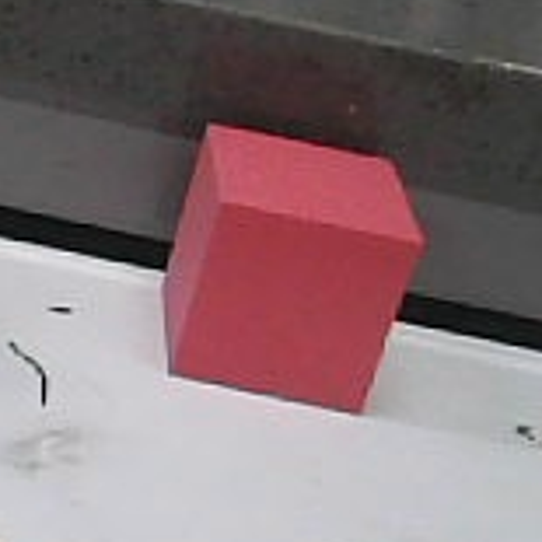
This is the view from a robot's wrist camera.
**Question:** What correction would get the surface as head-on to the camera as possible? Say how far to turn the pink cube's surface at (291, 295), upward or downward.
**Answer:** Turn it 28° up.

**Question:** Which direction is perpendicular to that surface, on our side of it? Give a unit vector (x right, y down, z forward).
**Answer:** [0.06, 0.46, -0.89]

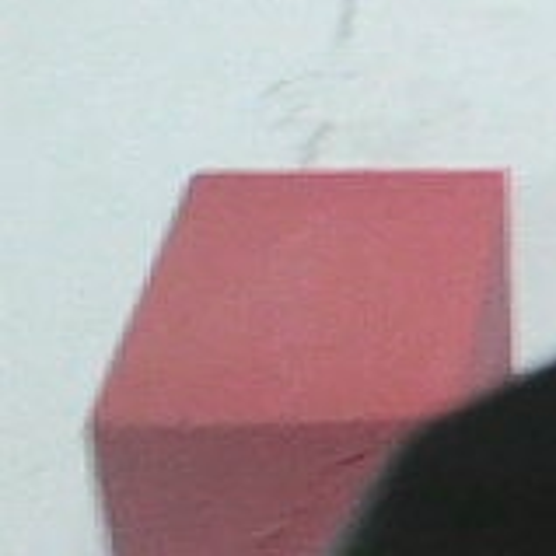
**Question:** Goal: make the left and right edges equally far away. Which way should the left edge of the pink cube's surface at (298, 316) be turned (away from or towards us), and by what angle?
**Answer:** Turn it 8° towards us.

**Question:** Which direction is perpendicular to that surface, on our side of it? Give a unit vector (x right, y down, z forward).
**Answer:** [-0.10, -0.72, -0.69]

